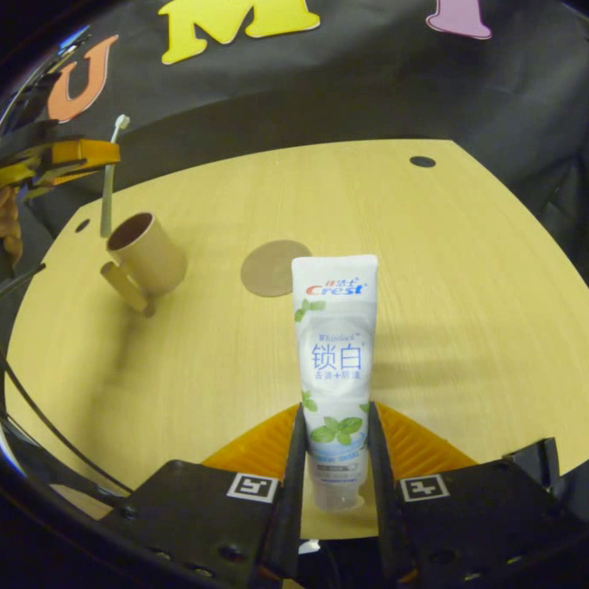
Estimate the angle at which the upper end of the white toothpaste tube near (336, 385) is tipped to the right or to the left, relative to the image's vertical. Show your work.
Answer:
Ends: upper (332, 256); lower (342, 510)
Result: left by 2°
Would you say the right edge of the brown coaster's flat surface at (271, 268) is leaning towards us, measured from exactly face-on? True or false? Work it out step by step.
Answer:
Normal (right, down, forward): [-0.18, -0.55, -0.82]
Result: true
